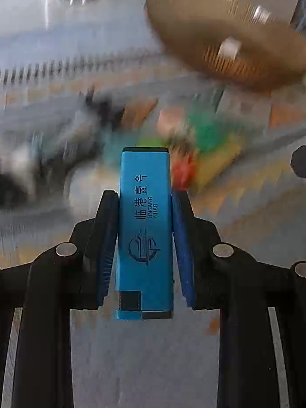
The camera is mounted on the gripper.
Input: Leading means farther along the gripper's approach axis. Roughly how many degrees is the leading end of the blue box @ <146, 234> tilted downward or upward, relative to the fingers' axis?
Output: Up by 38 deg
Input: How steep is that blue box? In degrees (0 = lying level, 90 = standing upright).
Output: 8 deg
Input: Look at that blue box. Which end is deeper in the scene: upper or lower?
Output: Upper
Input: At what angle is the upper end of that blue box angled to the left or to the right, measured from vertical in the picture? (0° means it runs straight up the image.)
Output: 0 deg
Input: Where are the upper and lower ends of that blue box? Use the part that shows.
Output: <146, 147> and <146, 319>
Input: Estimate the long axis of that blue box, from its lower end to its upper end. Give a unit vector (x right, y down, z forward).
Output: [-0.01, -0.93, 0.36]
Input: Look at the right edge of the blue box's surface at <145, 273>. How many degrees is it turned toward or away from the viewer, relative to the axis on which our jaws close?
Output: 0 deg
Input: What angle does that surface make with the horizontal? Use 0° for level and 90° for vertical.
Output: 14 deg
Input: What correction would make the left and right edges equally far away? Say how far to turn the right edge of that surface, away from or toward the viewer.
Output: Turn it toward the viewer by 1 deg
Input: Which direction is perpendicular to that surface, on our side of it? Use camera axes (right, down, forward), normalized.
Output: [0.05, -0.29, -0.96]
